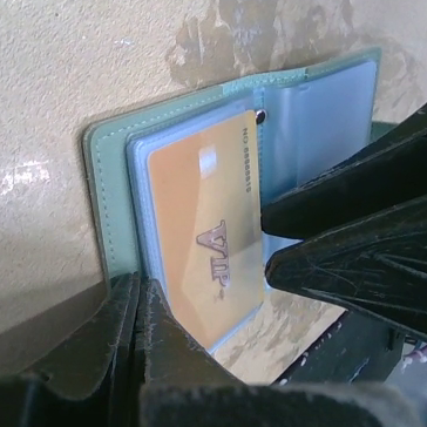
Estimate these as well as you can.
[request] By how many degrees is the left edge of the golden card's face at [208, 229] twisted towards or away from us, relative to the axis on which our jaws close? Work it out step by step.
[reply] Normal (right, down, forward): x=0.77, y=0.23, z=-0.59
Line between the fingertips: x=0.99, y=0.00, z=0.12
Result: Towards us by 44 deg
